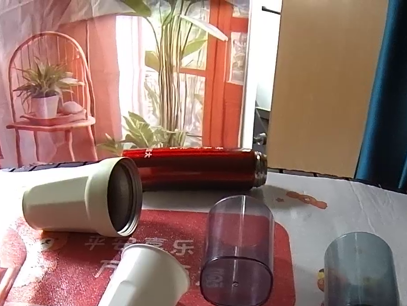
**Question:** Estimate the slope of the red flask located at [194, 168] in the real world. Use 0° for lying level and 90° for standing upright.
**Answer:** 1 degree

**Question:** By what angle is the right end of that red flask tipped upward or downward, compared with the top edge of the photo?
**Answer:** Down by 1 degree

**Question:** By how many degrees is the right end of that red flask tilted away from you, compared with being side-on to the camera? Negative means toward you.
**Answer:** -3

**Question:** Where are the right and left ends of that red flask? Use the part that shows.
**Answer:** [267, 172] and [122, 170]

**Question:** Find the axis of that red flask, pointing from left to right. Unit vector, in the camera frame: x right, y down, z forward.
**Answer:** (1.00, 0.03, -0.03)

